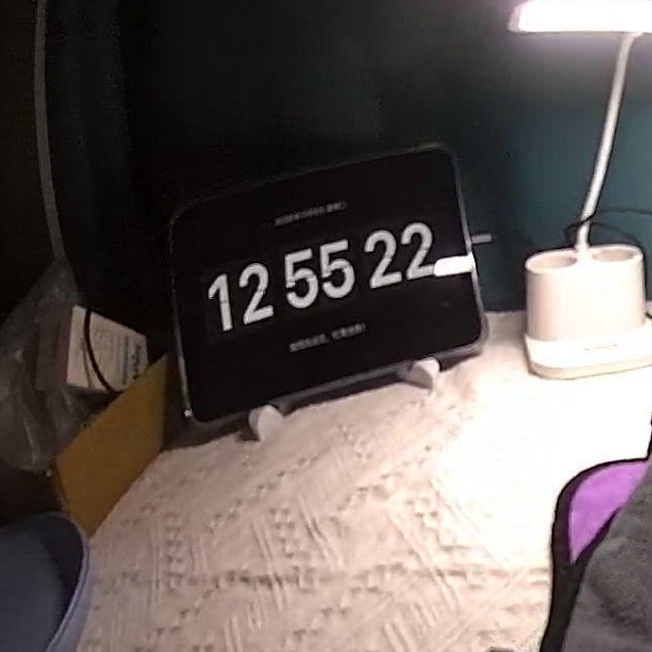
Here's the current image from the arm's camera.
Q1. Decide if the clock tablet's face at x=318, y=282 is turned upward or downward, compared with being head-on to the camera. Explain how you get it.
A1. Normal (right, down, forward): x=-0.11, y=-0.21, z=-0.97
Result: up

